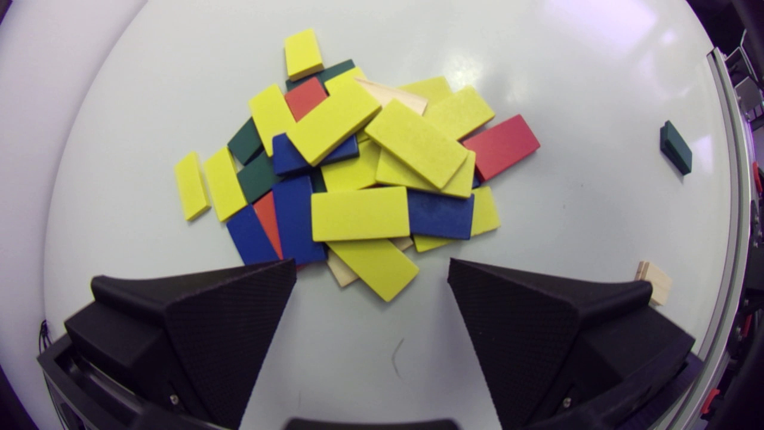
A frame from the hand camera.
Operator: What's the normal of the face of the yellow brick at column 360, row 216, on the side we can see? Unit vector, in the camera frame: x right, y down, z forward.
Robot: x=-0.10, y=-0.11, z=-0.99
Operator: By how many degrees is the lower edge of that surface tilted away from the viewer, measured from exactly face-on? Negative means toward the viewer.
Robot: -6
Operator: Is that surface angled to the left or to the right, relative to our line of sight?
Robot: To the left
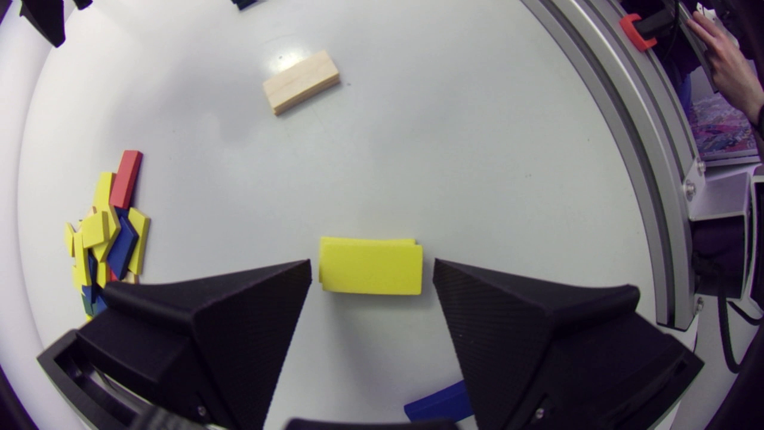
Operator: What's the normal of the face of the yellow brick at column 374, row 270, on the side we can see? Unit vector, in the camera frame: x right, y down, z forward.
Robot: x=0.01, y=-0.05, z=-1.00
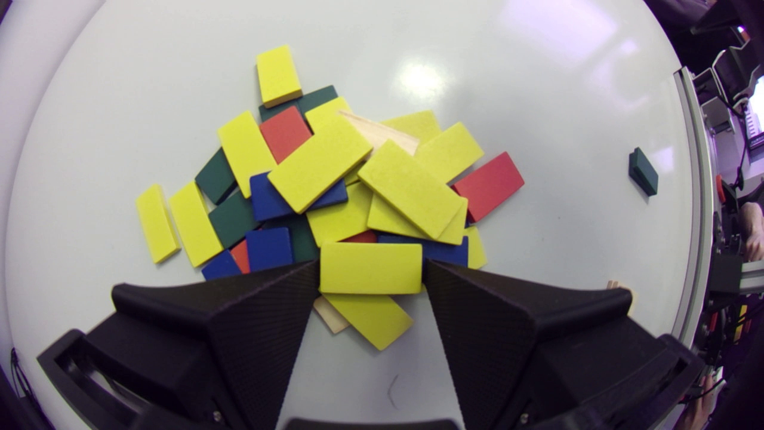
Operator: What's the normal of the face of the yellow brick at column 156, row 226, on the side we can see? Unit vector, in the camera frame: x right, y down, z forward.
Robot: x=0.13, y=-0.10, z=-0.99
